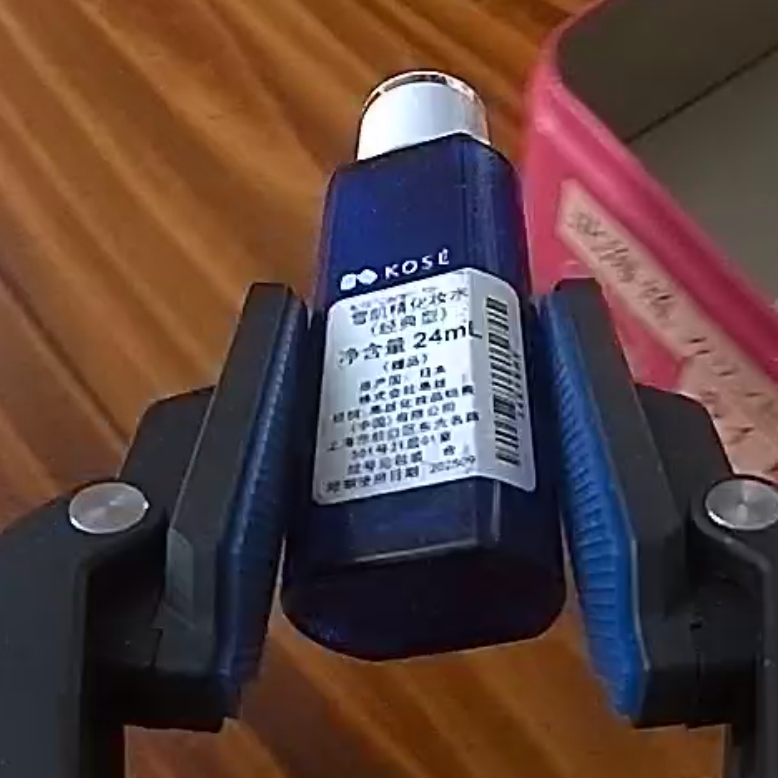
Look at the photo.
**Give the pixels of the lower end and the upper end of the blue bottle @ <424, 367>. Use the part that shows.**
<426, 659> and <422, 72>

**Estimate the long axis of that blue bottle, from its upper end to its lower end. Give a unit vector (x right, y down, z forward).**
[-0.02, 0.75, -0.66]

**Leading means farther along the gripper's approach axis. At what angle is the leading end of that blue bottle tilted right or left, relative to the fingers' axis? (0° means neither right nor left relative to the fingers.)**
1 degree right

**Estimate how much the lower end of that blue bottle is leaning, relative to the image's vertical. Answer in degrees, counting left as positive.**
0

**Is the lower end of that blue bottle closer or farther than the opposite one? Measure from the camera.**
closer

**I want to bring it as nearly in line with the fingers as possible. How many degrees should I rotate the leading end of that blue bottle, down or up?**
turn it 14 degrees down

